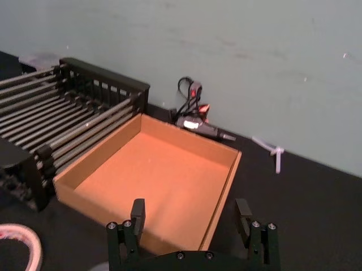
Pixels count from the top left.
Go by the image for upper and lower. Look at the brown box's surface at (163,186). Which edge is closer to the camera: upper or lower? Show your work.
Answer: Normal (right, down, forward): x=0.15, y=-0.81, z=-0.57
Result: Lower
